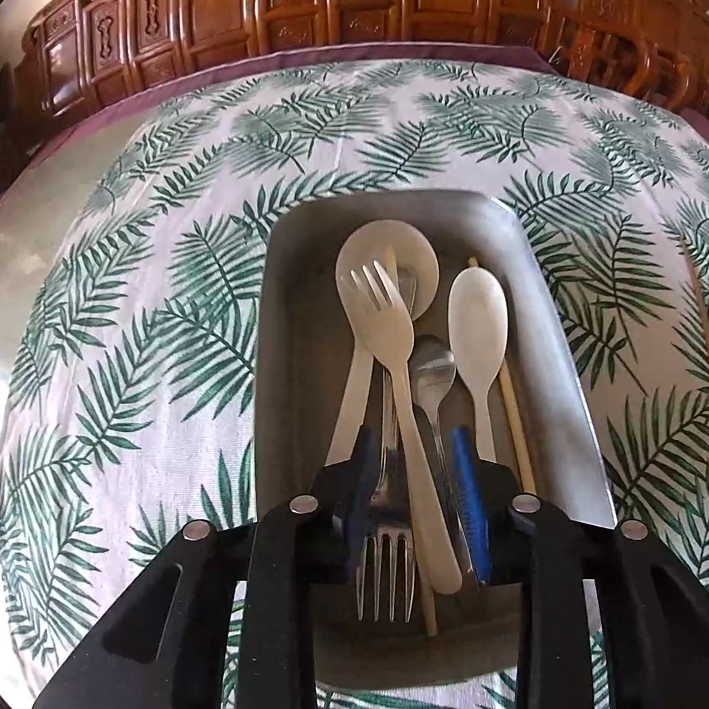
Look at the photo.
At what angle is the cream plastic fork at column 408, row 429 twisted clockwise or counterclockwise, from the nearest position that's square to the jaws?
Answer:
CCW by 16 deg
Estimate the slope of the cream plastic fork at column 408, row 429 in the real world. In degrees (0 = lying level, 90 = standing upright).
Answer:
6 deg
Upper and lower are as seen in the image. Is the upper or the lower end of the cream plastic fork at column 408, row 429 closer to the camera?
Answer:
lower
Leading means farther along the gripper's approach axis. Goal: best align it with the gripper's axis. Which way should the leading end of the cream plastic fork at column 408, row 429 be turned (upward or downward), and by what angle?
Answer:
turn it down by 54 deg
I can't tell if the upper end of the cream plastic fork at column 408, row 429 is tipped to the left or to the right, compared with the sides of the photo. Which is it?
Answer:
left
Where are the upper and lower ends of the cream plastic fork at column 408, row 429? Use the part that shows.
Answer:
column 370, row 261 and column 449, row 595
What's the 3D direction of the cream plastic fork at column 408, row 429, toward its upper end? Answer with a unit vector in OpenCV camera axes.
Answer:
[-0.17, -0.92, 0.35]
